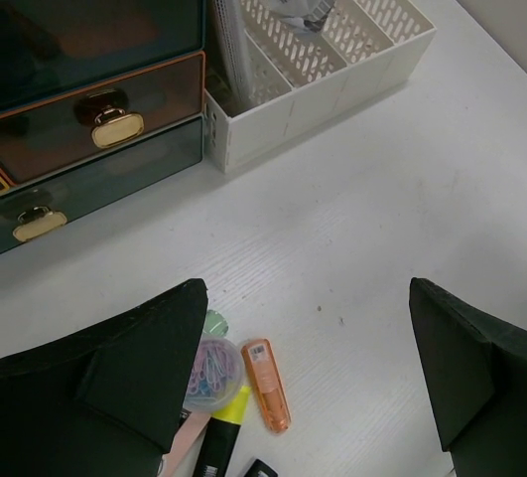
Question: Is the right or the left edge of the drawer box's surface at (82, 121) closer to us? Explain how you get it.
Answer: Normal (right, down, forward): (0.58, 0.78, -0.25)
Result: The left edge.

